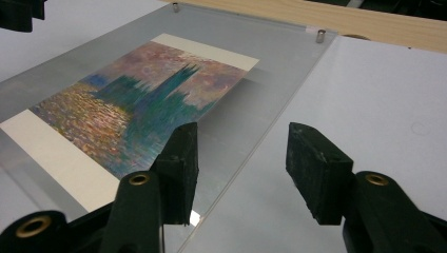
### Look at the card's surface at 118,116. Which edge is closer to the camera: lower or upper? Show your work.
Normal (right, down, forward): (-0.06, -0.69, -0.72)
Result: lower

